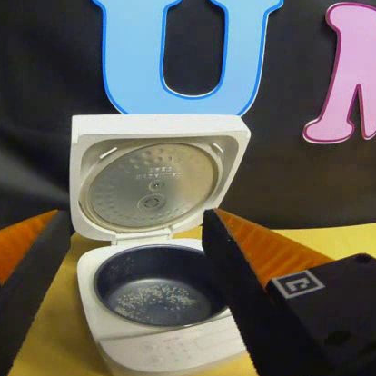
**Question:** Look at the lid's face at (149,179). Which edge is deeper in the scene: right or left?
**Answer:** right

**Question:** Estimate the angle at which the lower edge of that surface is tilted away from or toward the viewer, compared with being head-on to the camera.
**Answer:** 45 degrees away

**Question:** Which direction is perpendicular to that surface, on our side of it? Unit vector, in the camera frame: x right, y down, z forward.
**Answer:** [0.38, 0.69, -0.61]

